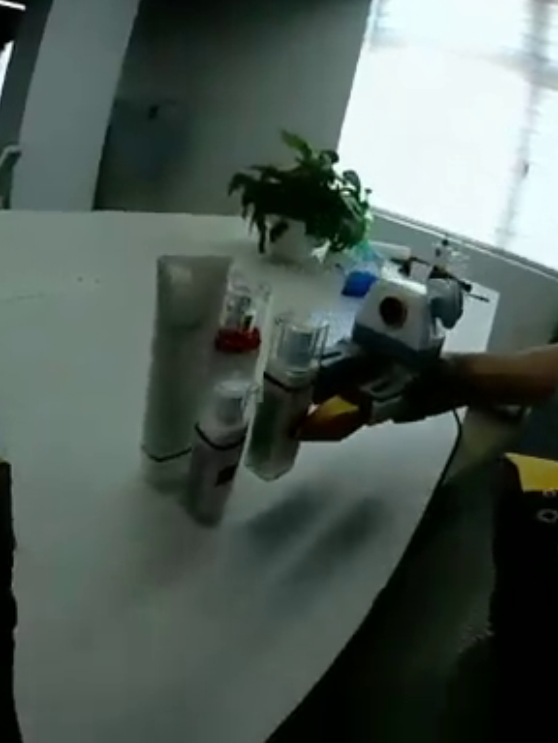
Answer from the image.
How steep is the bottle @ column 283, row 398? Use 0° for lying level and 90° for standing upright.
87 deg

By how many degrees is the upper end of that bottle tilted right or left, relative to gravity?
left by 3 deg

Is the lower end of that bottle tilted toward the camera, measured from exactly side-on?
no

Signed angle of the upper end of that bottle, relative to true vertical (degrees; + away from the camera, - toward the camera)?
2

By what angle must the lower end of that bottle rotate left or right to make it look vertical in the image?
turn it right by 14 deg

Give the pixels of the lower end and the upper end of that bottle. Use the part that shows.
column 262, row 478 and column 303, row 318

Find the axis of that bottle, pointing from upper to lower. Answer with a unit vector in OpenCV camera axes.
(-0.21, 0.88, 0.43)

